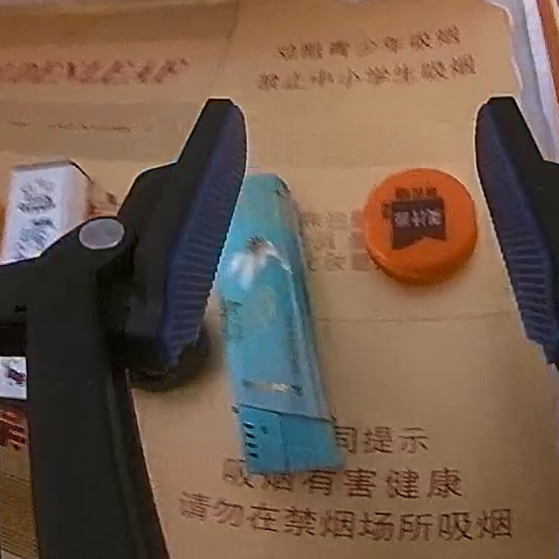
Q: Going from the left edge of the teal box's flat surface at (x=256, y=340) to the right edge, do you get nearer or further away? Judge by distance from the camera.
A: Nearer.
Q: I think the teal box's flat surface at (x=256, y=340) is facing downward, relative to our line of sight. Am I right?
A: No.
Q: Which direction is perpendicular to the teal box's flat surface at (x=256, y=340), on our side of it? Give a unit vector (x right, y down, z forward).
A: (-0.38, -0.29, -0.88)
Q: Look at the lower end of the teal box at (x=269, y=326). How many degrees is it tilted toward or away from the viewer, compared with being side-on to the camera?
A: 18 degrees toward.
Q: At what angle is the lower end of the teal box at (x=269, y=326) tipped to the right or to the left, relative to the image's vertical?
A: 8 degrees right.
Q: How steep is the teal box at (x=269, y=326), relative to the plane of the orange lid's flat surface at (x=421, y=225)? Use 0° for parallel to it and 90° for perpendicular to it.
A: 3 degrees.
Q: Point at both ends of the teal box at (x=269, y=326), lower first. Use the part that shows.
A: (x=292, y=475) and (x=251, y=174)
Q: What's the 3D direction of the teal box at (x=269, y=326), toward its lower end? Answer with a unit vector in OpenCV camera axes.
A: (0.11, 0.93, -0.36)
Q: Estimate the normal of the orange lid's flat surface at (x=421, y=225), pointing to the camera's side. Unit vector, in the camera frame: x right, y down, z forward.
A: (-0.26, -0.28, -0.92)
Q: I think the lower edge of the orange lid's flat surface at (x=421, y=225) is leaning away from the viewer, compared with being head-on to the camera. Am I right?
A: No.
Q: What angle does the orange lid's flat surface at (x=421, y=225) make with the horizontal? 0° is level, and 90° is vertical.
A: 6 degrees.
